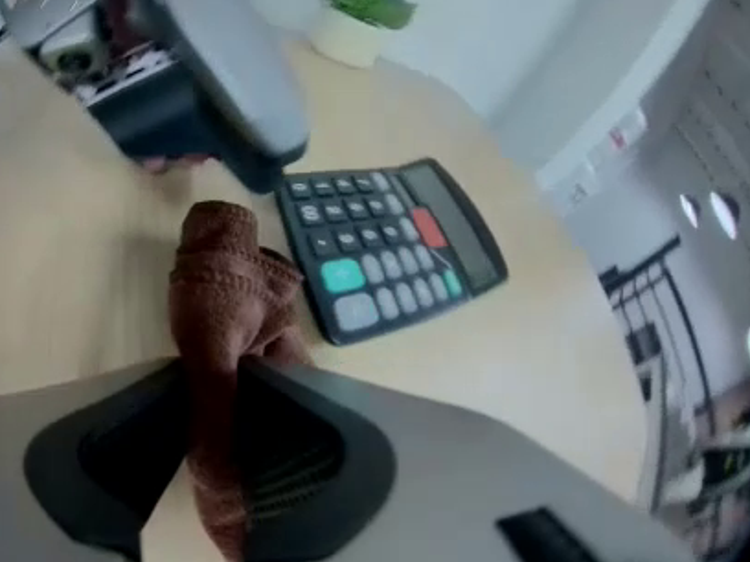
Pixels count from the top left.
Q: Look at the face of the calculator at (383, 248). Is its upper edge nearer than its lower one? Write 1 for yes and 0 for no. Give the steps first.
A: Normal (right, down, forward): (0.53, -0.37, -0.77)
Result: 0
